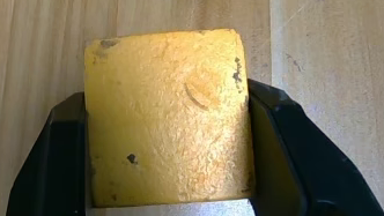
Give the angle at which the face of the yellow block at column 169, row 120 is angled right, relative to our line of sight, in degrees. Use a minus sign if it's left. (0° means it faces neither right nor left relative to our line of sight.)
1
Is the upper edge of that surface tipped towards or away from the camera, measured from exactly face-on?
away
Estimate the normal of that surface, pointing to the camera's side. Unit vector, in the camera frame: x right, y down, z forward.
[0.06, -0.17, -0.98]
